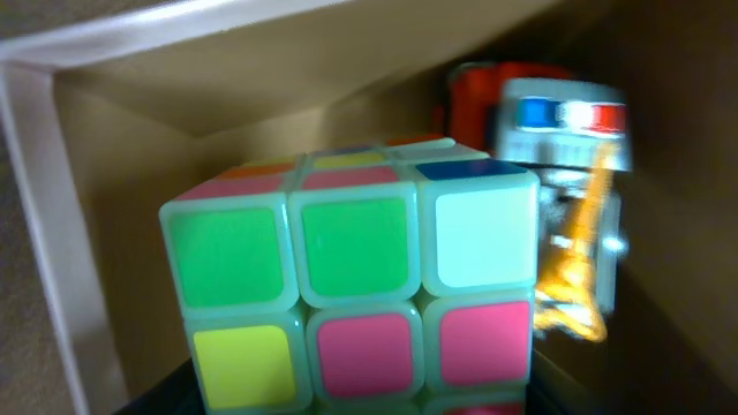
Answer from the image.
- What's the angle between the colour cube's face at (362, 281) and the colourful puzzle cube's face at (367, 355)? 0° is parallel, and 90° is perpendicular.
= 2 deg
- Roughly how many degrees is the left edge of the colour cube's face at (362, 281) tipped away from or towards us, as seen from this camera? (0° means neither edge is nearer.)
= 3 deg towards
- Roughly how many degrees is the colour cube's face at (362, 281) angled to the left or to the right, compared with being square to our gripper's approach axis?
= 4 deg right
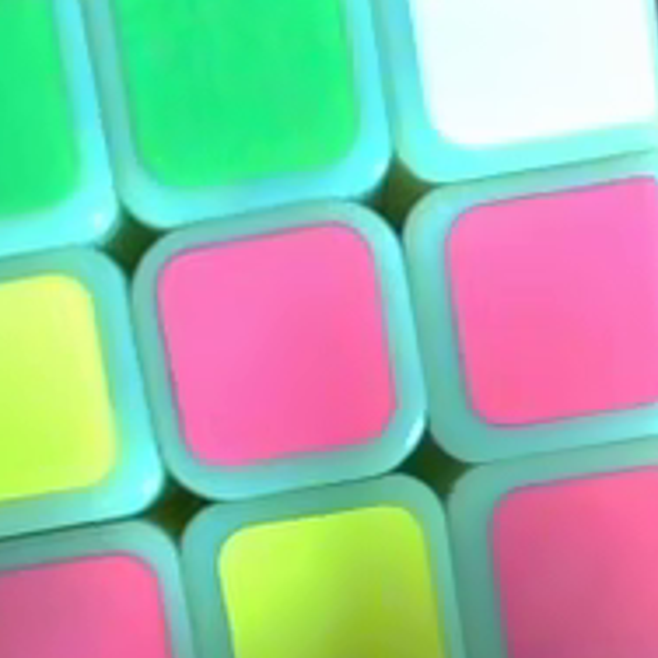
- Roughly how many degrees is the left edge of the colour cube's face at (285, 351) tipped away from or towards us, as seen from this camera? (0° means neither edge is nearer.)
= 3 deg away
